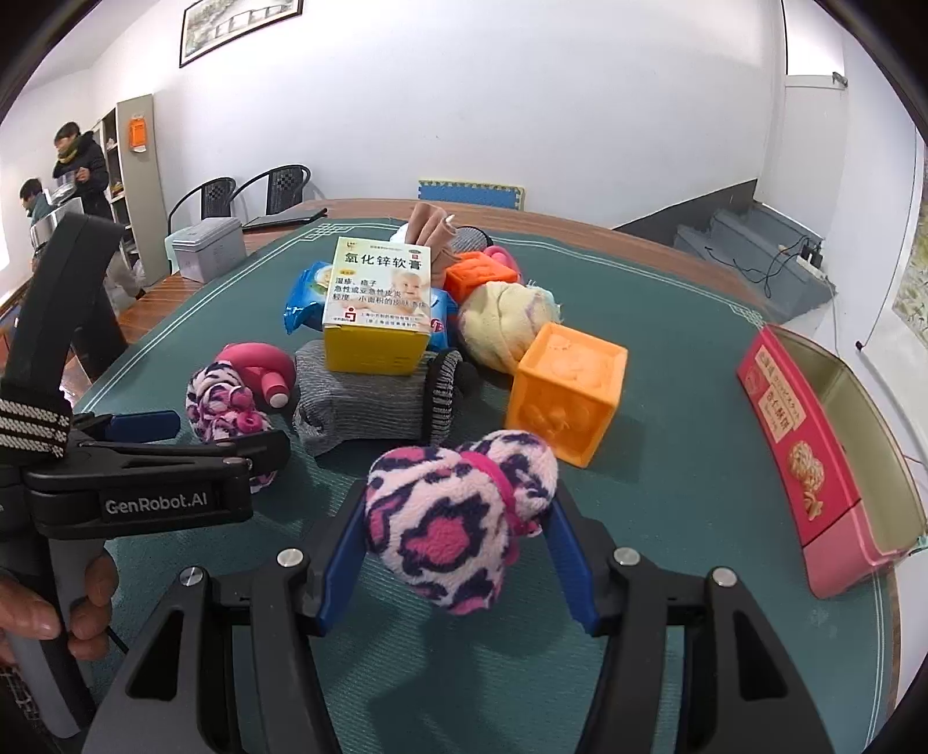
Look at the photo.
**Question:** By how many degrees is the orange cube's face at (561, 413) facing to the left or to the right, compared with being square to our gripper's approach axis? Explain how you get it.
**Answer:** Normal (right, down, forward): [-0.44, 0.54, -0.72]
Fingers: [-0.02, -0.21, 0.98]
Result: Left by 30 degrees.

